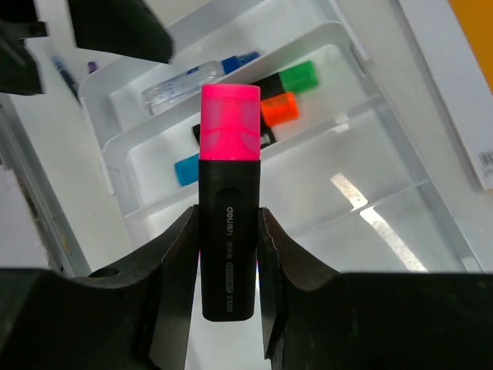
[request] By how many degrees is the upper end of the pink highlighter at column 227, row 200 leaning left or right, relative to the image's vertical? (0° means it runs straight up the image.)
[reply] 0 degrees
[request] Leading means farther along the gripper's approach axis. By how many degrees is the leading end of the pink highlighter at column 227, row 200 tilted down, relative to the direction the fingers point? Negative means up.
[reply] -43
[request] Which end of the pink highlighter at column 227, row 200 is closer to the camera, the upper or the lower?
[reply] upper
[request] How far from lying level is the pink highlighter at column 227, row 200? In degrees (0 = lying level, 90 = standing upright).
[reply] 12 degrees
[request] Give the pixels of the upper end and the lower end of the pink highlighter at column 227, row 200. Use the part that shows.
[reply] column 227, row 85 and column 228, row 320
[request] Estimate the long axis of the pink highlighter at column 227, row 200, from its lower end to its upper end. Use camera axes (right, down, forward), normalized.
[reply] [0.00, -1.00, -0.08]
